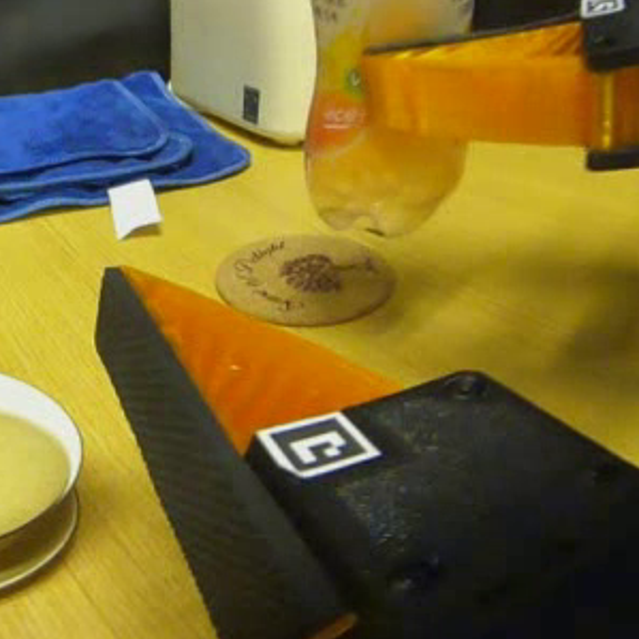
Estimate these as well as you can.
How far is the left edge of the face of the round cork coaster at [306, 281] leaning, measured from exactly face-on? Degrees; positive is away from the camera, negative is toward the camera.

-6

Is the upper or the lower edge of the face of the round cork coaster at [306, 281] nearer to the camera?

the lower edge

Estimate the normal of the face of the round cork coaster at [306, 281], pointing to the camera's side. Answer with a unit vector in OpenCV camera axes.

(0.08, -0.80, -0.59)

